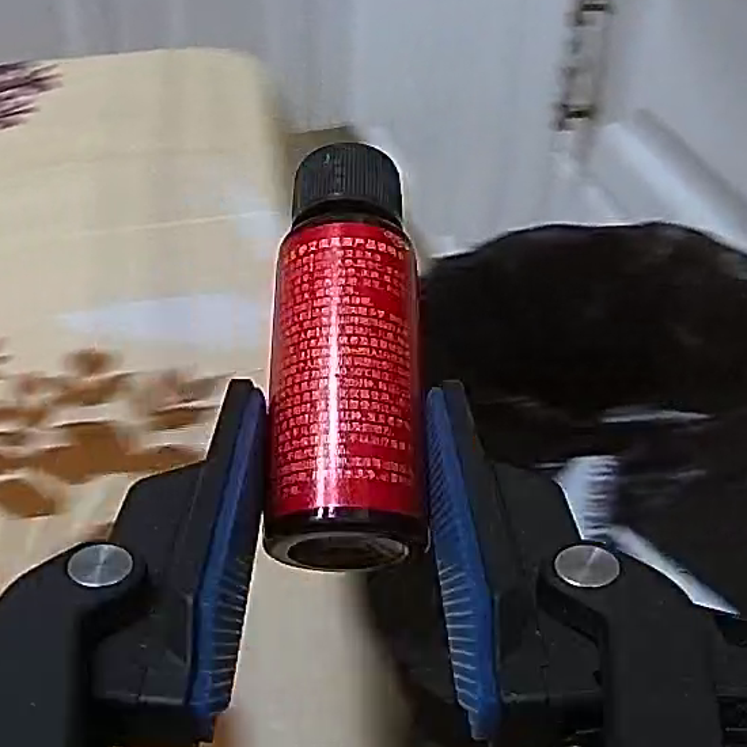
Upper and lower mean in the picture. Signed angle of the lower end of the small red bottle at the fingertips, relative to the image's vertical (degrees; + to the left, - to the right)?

0

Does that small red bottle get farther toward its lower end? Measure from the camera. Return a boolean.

False

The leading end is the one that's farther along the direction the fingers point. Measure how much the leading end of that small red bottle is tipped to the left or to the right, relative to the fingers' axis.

0°.

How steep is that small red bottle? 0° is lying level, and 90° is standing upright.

9°.

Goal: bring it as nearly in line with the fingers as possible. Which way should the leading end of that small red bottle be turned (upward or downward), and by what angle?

Turn it downward by 30°.

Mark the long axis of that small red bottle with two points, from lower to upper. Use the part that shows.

(348, 571) and (345, 141)

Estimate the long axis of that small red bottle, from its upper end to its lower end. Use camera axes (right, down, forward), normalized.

(0.02, 0.84, -0.54)

